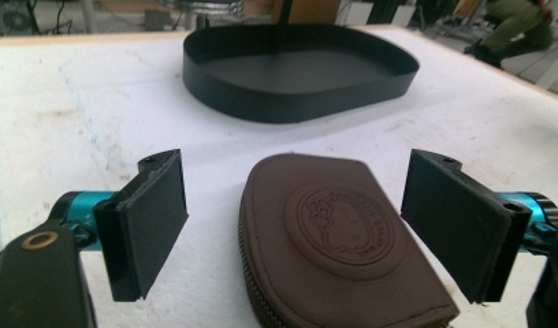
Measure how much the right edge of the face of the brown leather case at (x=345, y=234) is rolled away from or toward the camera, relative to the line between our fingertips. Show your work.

Normal (right, down, forward): [0.15, -0.76, -0.64]
Line between the fingertips: [1.00, 0.00, 0.04]
Result: Away from the camera by 7 degrees

